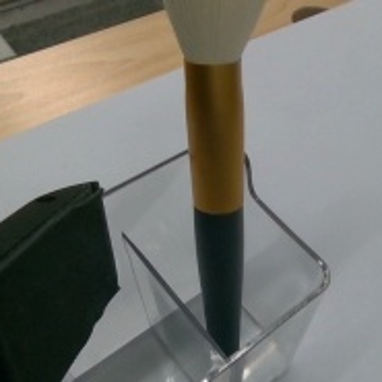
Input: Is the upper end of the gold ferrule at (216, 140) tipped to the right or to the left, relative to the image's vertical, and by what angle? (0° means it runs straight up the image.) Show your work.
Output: Ends: upper (212, 62); lower (219, 213)
Result: 3 deg left
